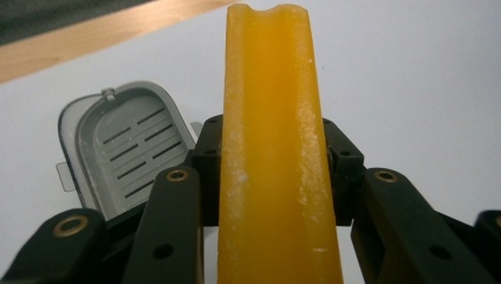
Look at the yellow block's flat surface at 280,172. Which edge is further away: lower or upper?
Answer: The upper edge
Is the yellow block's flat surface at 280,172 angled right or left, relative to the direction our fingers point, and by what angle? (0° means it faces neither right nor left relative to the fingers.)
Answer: 1 deg left
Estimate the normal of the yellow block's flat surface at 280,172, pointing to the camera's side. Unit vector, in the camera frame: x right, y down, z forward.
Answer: x=-0.01, y=-0.36, z=-0.93
